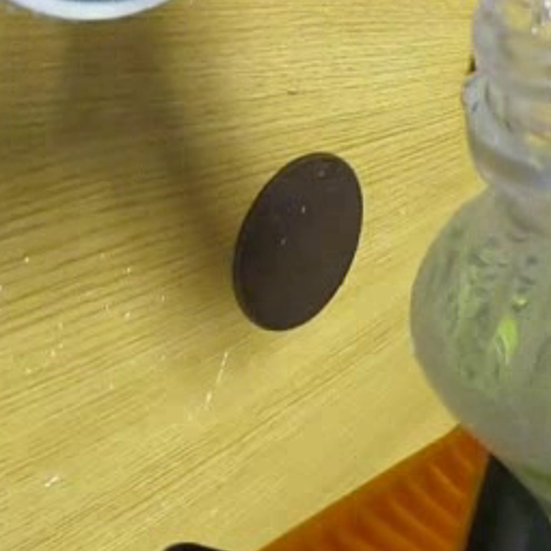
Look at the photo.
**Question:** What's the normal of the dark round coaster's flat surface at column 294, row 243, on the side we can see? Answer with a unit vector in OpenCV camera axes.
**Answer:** [0.76, 0.35, -0.56]

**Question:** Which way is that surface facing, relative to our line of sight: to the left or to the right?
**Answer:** To the right.

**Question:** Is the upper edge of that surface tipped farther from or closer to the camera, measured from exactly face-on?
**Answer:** Closer to the camera.

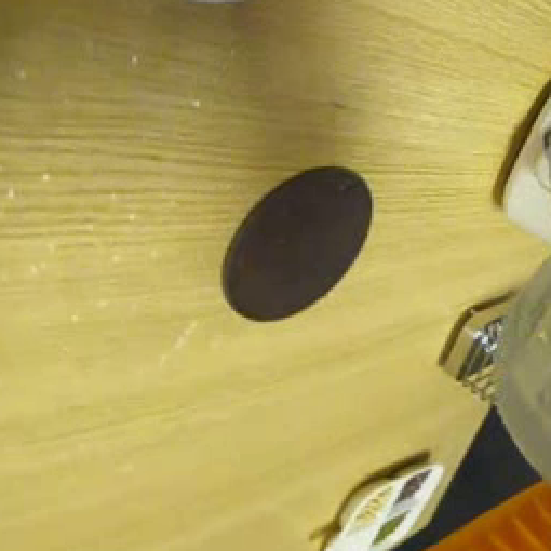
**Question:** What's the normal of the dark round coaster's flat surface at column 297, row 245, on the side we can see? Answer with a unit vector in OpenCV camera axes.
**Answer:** [0.60, 0.58, -0.55]

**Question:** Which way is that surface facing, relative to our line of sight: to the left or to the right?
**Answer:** To the right.

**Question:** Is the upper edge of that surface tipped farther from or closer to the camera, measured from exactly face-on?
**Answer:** Closer to the camera.

